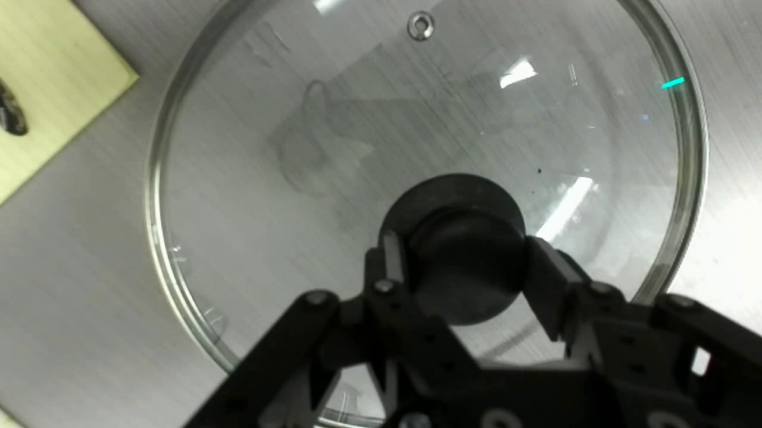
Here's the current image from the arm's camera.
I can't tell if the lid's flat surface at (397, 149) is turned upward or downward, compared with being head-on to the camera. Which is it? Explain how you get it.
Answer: Normal (right, down, forward): x=-0.01, y=0.31, z=-0.95
Result: Down
